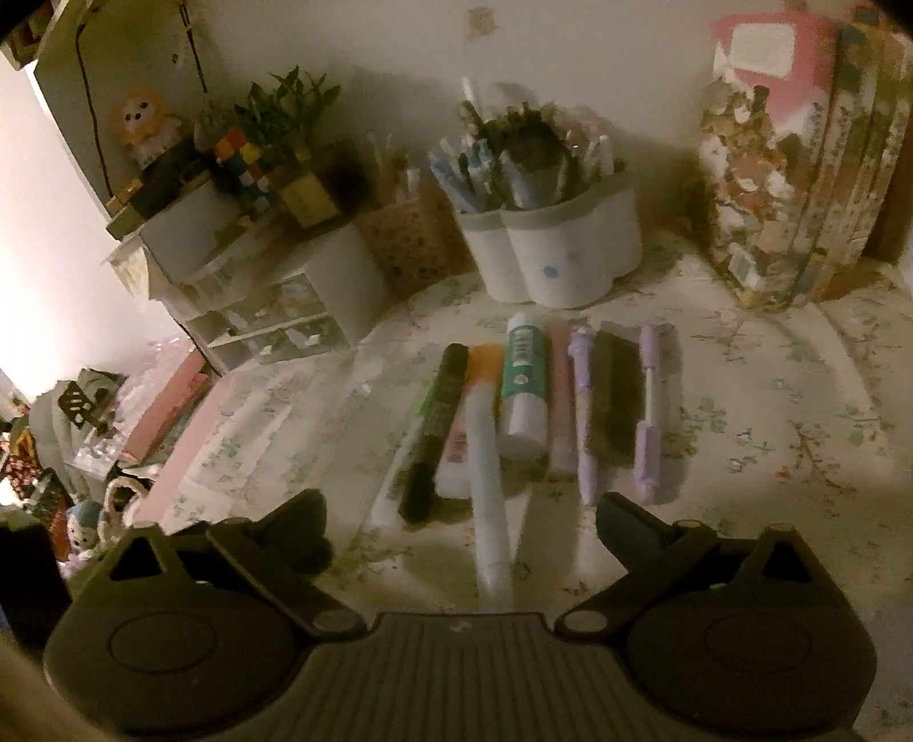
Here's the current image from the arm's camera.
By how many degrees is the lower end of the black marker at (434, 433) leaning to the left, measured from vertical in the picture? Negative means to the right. 16
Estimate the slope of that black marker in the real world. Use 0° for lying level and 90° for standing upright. 3 deg
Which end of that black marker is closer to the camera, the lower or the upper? lower
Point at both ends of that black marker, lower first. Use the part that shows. (408, 522) and (460, 344)
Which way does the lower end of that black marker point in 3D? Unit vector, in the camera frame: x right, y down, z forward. (-0.21, 0.75, -0.63)
